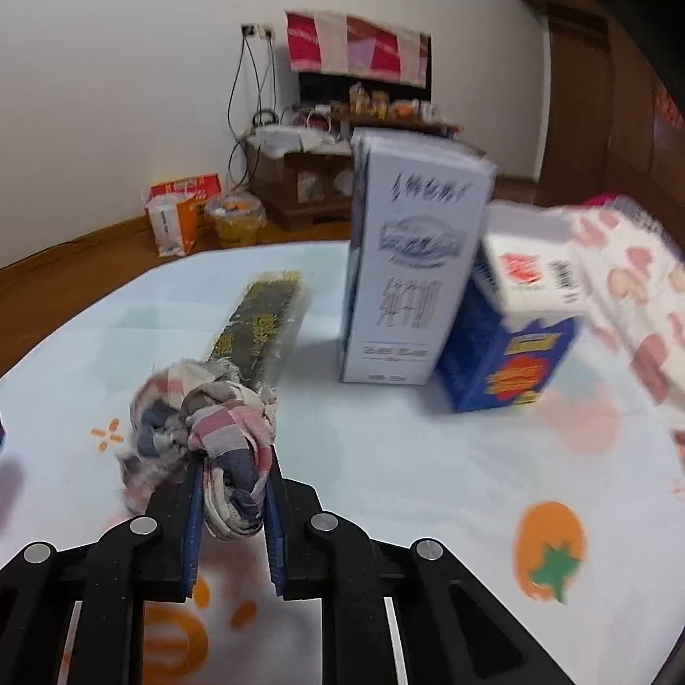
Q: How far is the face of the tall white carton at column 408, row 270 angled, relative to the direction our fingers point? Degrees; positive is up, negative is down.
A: -33
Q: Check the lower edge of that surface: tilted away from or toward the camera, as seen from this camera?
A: away from the camera
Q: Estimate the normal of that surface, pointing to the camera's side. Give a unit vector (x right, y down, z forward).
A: x=0.06, y=0.68, z=-0.73
